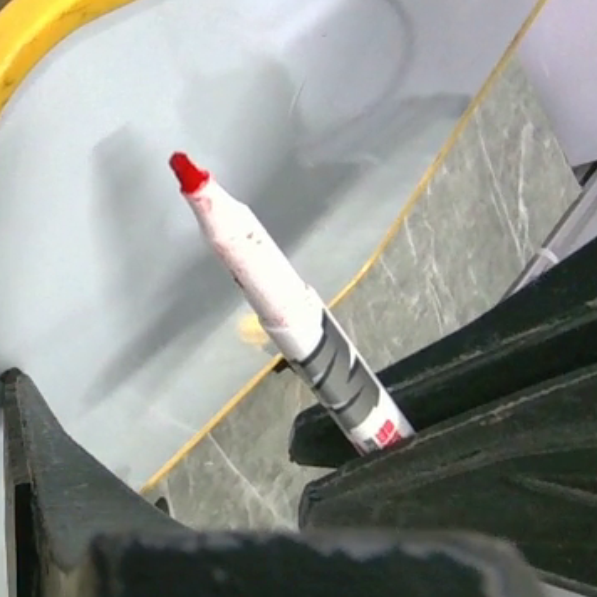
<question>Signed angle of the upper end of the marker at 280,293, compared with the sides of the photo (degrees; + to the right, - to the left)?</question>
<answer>-36</answer>
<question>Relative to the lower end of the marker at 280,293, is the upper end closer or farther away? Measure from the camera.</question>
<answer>Closer.</answer>
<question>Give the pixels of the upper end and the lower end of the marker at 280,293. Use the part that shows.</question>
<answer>177,151 and 390,448</answer>
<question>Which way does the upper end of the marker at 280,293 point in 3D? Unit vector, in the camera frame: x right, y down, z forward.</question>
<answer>x=-0.42, y=-0.64, z=-0.65</answer>
